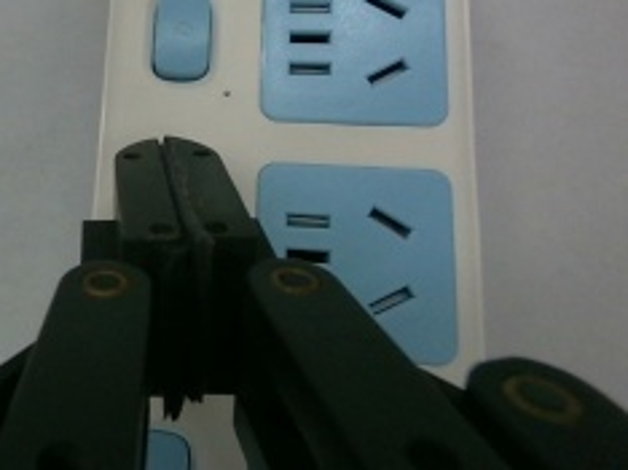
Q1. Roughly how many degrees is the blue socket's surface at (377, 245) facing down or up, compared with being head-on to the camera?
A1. up by 4°

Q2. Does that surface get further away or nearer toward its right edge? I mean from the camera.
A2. further away

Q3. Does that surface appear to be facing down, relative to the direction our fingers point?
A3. no

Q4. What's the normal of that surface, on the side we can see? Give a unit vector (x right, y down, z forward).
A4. x=0.17, y=-0.08, z=-0.98

